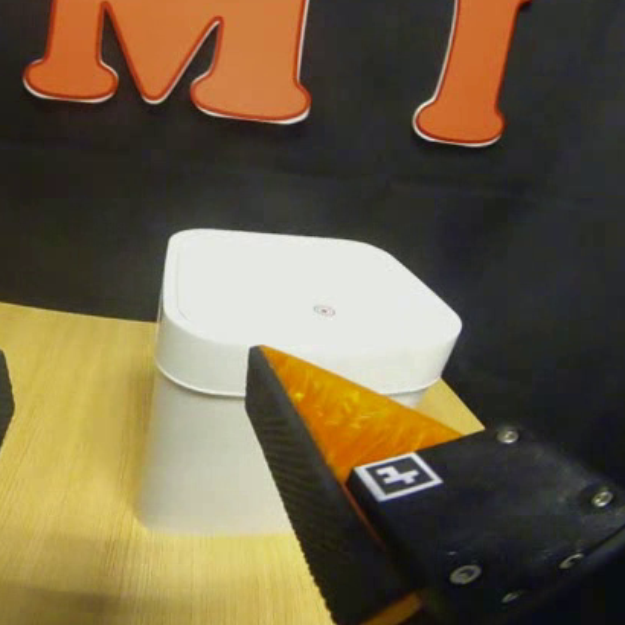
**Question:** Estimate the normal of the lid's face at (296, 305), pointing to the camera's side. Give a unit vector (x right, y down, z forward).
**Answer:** x=0.21, y=-0.85, z=-0.48

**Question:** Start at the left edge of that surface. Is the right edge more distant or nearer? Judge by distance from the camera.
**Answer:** More distant.

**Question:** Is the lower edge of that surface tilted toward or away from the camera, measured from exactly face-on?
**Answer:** Toward.

